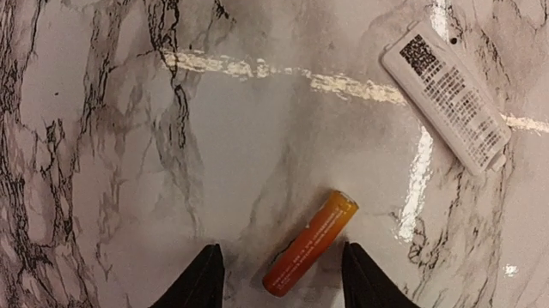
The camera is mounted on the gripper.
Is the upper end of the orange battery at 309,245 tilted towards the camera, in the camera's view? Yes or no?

Yes

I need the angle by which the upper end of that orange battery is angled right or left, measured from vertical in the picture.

Right by 40°

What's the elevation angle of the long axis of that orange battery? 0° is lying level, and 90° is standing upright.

4°

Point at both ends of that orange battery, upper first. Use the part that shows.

347,196 and 268,291

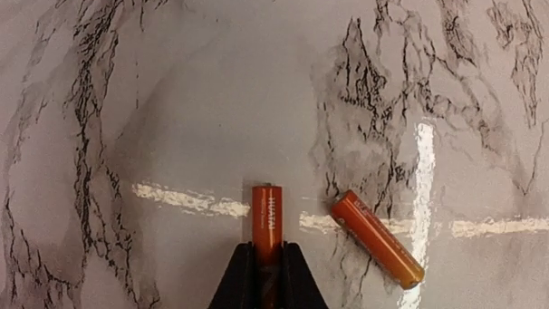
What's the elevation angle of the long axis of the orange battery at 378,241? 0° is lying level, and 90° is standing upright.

1°

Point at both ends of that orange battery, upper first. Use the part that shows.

339,199 and 418,283

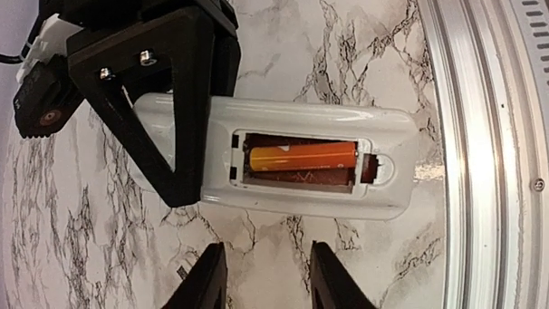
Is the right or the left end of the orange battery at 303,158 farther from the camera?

The left end

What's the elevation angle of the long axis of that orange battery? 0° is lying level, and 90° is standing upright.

7°

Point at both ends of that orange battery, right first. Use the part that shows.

356,153 and 250,161

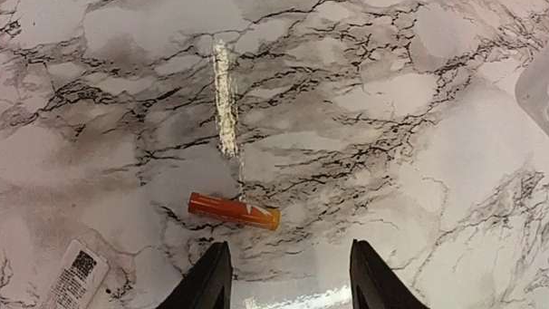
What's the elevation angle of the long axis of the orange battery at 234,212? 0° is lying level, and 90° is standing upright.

3°

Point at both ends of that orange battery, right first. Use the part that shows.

279,221 and 189,201

